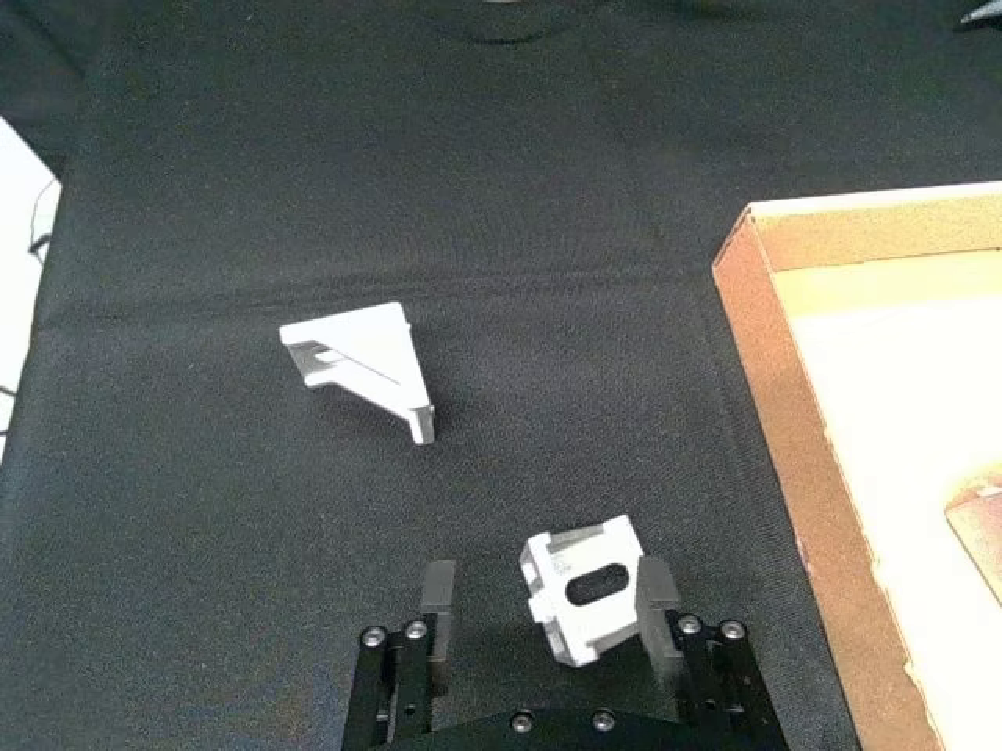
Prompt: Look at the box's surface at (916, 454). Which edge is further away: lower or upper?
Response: upper

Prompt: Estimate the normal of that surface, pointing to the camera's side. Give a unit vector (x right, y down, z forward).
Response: x=0.05, y=-0.41, z=-0.91

